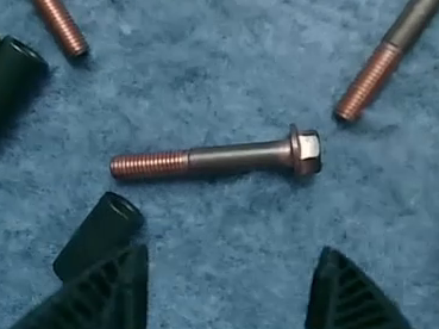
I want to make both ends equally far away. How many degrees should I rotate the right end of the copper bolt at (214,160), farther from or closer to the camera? turn it farther from the camera by 10 deg
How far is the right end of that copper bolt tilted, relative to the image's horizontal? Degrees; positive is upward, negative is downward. 5
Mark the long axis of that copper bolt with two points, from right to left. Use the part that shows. (320,150) and (111,170)
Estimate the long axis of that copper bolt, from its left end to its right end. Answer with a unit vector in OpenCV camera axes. (0.98, -0.09, -0.16)
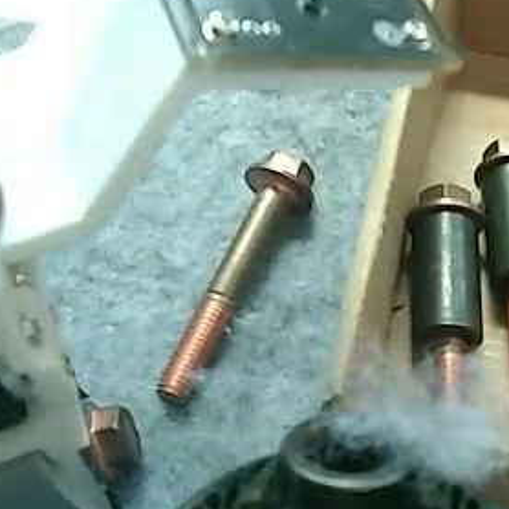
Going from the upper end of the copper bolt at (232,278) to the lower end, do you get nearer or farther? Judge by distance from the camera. nearer
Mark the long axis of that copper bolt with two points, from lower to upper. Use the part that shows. (167,401) and (295,155)
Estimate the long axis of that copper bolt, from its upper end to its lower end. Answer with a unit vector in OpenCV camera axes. (-0.42, 0.82, -0.39)
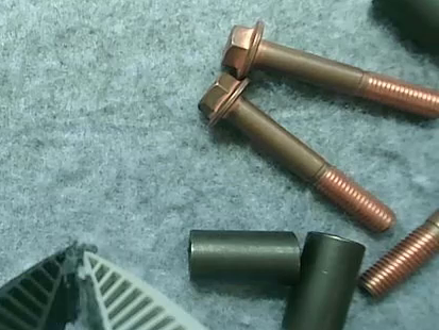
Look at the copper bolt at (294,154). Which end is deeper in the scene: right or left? right
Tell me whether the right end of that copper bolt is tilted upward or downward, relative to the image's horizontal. down
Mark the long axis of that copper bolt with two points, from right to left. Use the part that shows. (389,227) and (209,89)
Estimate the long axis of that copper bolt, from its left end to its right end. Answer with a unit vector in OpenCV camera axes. (0.78, 0.62, 0.10)
